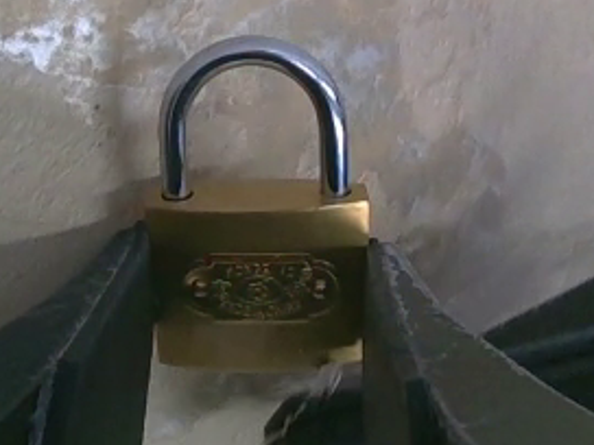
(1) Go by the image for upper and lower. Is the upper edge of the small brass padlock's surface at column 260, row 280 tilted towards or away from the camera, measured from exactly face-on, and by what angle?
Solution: Towards by 32°
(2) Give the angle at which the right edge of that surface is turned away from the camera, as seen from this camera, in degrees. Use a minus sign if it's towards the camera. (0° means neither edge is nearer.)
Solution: -5
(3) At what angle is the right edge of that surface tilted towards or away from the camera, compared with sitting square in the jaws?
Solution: Towards by 2°
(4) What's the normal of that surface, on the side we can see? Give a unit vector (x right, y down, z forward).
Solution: x=-0.04, y=0.47, z=-0.88
